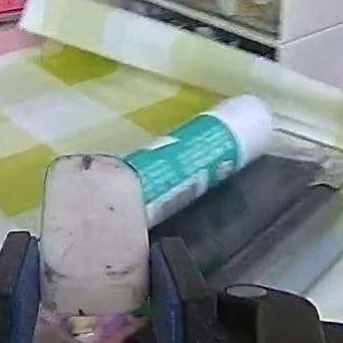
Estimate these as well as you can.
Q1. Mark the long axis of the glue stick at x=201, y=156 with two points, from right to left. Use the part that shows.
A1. x=267, y=108 and x=133, y=204

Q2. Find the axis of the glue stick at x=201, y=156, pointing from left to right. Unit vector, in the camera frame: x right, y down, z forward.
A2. x=0.59, y=-0.41, z=0.70

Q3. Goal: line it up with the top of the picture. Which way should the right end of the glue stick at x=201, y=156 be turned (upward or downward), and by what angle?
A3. turn it downward by 35 degrees

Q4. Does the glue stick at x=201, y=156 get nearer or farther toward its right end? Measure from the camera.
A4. farther

